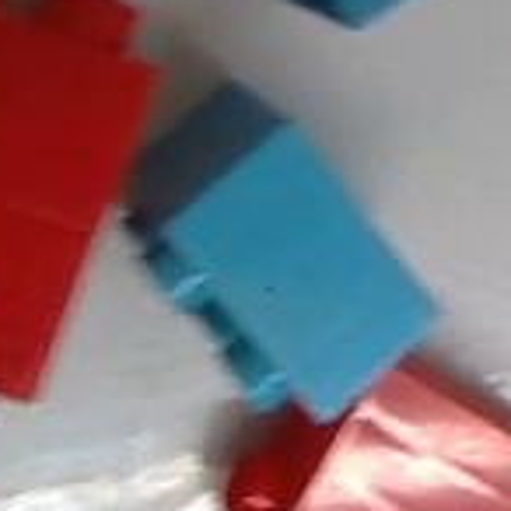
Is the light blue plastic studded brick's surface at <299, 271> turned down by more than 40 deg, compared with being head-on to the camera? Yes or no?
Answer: no
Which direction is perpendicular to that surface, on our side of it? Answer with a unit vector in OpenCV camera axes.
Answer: x=0.25, y=0.27, z=-0.93
